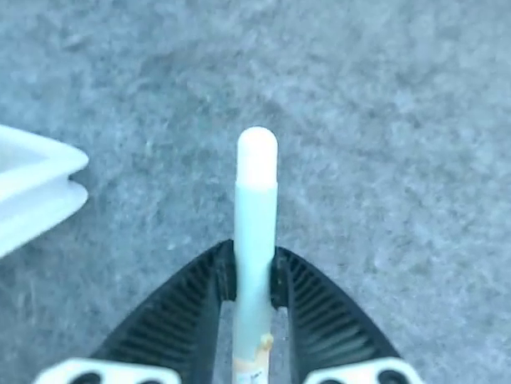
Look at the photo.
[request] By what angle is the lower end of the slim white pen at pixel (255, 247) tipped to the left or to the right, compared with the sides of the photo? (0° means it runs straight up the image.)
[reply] To the left by 1°.
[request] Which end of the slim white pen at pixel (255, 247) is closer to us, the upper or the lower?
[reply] The upper end.
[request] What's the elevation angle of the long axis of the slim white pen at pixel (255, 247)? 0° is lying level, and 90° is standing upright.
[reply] 23°.
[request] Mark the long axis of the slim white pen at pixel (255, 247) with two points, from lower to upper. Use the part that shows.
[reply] (252, 383) and (257, 126)
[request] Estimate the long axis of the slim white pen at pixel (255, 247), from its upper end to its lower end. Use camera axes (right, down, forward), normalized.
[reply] (-0.02, 0.93, 0.37)
